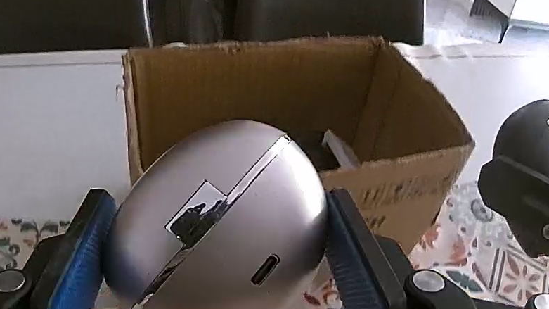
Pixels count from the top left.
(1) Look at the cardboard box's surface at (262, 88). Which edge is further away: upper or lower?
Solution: Lower
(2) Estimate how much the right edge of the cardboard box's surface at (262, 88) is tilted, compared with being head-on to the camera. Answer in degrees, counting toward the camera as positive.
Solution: -19
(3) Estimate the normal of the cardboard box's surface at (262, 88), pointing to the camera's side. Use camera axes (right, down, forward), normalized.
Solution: (0.29, 0.68, -0.67)
